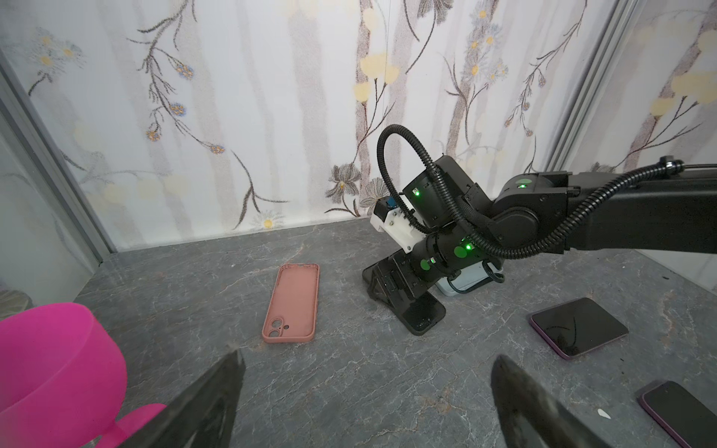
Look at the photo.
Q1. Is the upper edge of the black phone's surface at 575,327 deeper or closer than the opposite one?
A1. Deeper

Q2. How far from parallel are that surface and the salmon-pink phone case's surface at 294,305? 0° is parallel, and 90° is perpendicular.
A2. 2°

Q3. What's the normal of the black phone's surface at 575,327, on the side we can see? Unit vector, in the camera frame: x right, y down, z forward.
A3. (0.05, -0.82, -0.57)

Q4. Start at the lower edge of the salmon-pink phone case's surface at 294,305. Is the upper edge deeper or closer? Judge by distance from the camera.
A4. Deeper

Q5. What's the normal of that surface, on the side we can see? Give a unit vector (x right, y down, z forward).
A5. (0.02, -0.83, -0.55)

